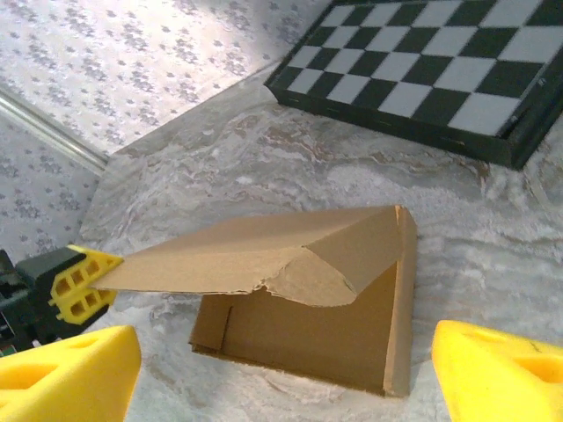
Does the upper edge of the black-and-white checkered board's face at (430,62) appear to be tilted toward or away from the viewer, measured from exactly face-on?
Away
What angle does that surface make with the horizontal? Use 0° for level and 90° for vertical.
0 degrees
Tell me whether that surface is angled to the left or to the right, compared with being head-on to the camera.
Left
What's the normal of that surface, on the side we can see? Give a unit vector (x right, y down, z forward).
[-0.53, -0.48, -0.69]
